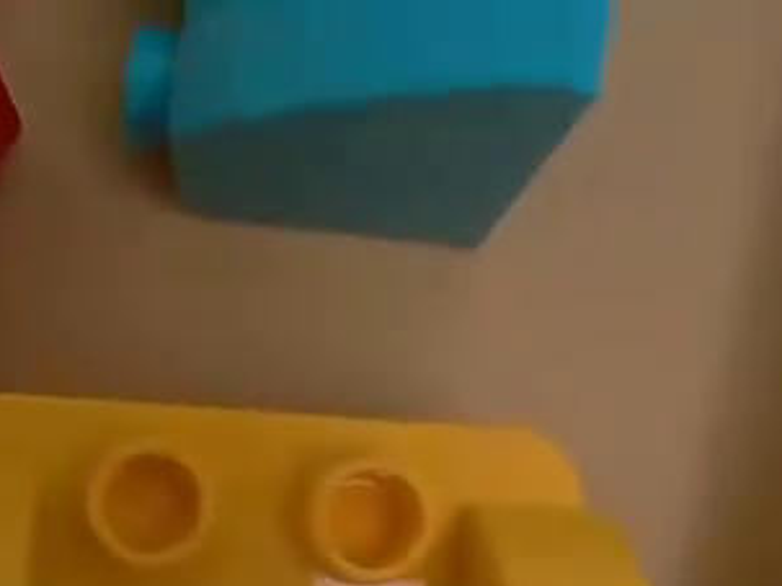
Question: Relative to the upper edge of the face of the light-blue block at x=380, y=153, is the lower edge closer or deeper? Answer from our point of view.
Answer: deeper

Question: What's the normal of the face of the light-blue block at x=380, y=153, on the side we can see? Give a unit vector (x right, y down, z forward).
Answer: (-0.09, 0.93, -0.35)

